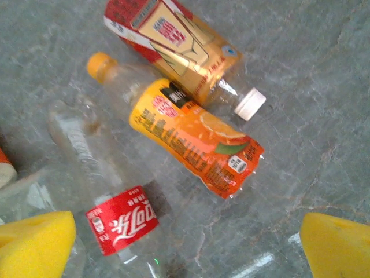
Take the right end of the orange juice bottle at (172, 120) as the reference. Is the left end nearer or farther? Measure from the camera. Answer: farther
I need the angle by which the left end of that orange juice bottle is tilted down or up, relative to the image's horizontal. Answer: 38° up
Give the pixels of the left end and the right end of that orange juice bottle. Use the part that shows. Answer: (91, 56) and (247, 179)
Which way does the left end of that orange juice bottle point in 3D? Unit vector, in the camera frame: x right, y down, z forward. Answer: (-0.76, -0.61, 0.22)
